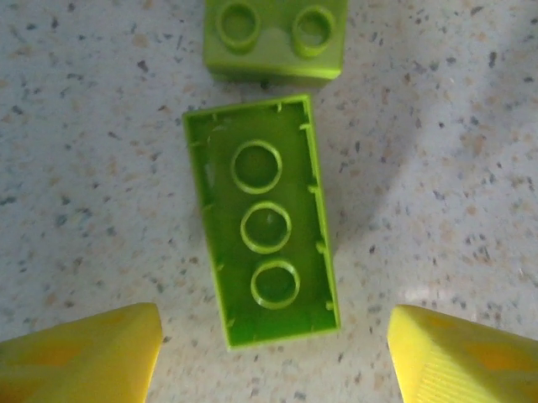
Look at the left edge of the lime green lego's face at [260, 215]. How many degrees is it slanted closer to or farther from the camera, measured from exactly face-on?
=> 4 degrees closer
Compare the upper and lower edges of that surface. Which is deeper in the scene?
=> lower
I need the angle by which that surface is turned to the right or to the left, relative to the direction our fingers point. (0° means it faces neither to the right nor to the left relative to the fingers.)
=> 7 degrees right
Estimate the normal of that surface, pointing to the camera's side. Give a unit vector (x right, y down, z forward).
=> x=0.09, y=0.18, z=-0.98
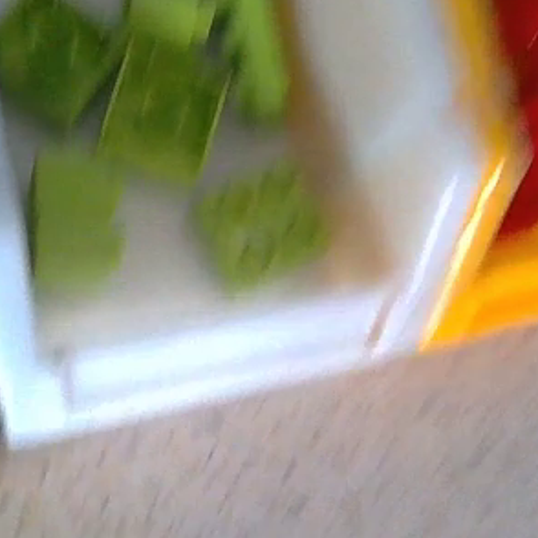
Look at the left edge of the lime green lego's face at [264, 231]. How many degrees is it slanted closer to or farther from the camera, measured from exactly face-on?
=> 20 degrees closer
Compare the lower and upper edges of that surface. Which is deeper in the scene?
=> upper
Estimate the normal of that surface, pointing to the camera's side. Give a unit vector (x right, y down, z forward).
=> x=0.33, y=-0.16, z=-0.93
